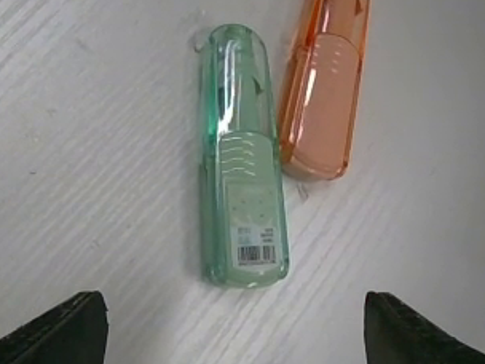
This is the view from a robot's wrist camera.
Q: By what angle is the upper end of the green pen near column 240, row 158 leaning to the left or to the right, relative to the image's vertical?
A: to the left by 3°
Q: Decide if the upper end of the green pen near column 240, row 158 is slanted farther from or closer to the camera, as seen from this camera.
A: farther from the camera
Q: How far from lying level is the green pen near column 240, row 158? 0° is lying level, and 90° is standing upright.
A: 2°
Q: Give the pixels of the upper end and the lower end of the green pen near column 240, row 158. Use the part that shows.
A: column 232, row 24 and column 248, row 287
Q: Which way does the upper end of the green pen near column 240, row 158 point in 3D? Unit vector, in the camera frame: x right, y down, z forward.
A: x=-0.06, y=-0.98, z=0.17
